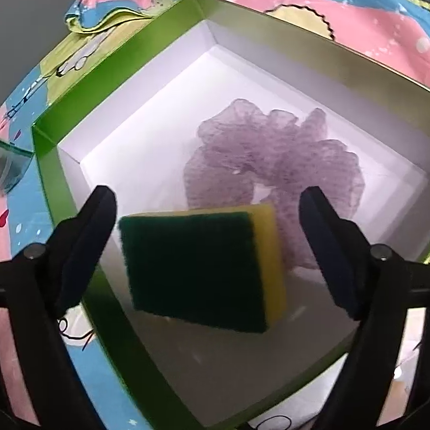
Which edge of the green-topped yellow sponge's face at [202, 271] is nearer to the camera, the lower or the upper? upper
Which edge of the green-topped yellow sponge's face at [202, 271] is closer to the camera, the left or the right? right
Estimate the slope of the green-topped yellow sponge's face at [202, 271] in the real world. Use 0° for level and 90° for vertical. 24°
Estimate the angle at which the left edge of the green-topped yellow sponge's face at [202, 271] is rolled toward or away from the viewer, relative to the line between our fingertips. away by 30°
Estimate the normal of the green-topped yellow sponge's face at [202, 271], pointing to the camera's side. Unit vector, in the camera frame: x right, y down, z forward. [-0.48, 0.10, -0.87]
